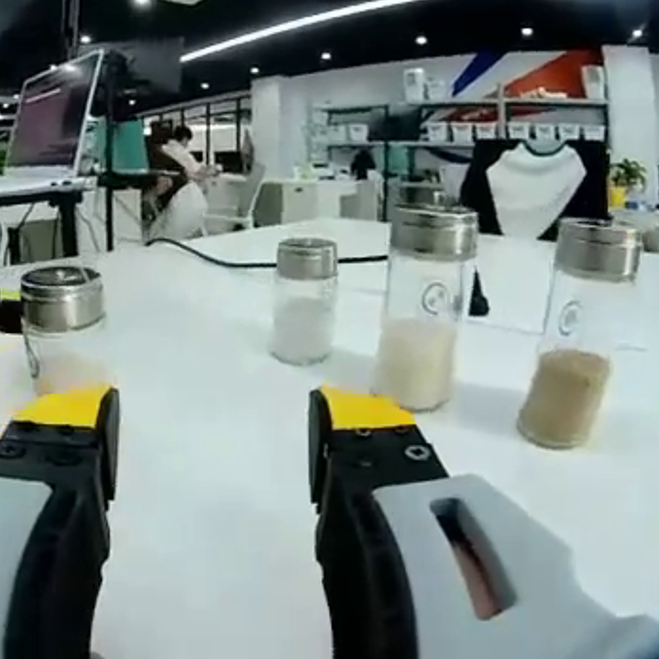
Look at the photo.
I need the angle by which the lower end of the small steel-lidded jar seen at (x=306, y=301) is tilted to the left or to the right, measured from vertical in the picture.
2° left
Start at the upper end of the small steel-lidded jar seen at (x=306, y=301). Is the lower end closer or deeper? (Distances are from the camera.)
deeper
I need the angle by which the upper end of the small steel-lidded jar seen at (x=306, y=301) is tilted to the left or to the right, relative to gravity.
1° left
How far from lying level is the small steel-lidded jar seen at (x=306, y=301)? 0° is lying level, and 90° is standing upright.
89°
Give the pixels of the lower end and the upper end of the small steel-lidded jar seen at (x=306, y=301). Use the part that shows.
(x=302, y=364) and (x=307, y=238)
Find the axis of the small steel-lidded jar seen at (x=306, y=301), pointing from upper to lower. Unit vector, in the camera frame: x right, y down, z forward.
(-0.05, 0.92, 0.38)
